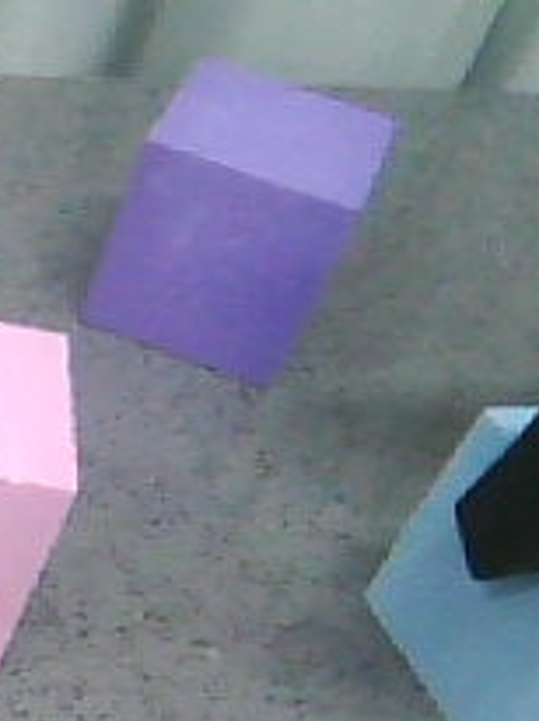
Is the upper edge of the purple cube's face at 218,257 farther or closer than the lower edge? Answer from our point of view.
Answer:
closer
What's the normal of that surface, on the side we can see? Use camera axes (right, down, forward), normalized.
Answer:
[-0.20, 0.48, -0.85]
